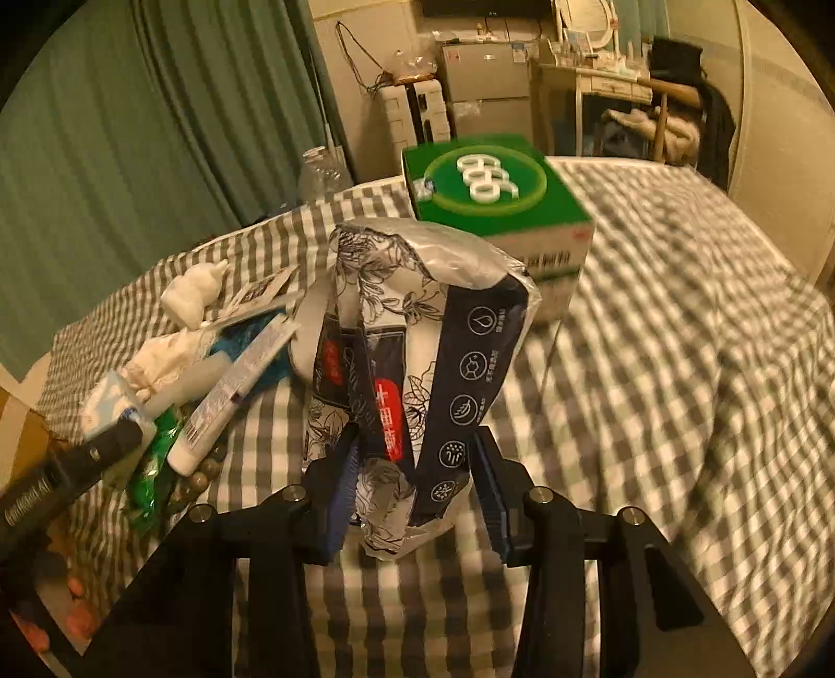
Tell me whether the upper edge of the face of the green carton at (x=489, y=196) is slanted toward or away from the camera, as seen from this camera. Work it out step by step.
Normal (right, down, forward): [-0.16, -0.46, -0.87]
Result: away from the camera
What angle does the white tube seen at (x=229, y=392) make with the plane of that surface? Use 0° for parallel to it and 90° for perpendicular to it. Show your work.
Ends: upper (x=290, y=316); lower (x=175, y=471)
Axis, lower to upper (right, down, forward): [0.53, -0.75, 0.40]
Other normal: [-0.16, -0.46, -0.87]
Result: 5 degrees
